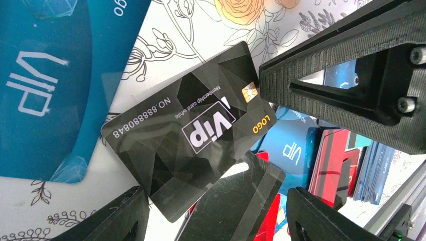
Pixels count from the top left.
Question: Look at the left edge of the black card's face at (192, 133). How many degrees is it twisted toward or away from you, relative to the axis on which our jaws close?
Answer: Toward by 32°

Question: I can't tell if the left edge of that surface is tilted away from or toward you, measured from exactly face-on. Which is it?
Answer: Toward

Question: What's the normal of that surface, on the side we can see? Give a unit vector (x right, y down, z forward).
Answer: x=0.51, y=0.04, z=-0.86

